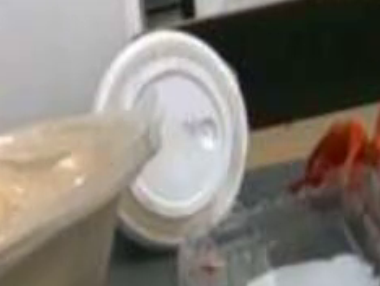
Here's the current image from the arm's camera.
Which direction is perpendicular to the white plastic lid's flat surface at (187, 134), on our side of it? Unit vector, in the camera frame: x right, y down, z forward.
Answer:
x=0.24, y=-0.17, z=-0.96
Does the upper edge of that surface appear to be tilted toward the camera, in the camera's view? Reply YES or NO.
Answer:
NO
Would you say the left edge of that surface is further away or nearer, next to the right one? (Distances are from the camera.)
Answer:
Nearer
